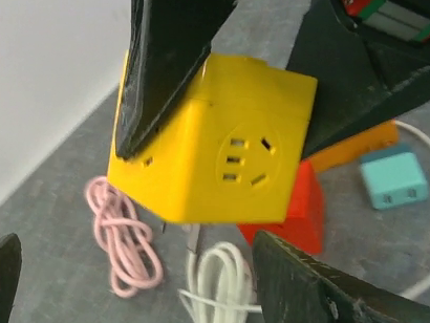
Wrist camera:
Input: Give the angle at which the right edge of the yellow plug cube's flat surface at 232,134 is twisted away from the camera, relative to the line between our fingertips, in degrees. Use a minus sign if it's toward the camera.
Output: 24
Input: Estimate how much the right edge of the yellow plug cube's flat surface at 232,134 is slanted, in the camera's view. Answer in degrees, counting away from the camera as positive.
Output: 36
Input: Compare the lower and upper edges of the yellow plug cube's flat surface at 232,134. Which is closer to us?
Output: upper
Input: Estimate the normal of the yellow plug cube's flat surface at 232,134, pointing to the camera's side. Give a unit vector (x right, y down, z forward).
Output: (0.55, 0.20, -0.81)
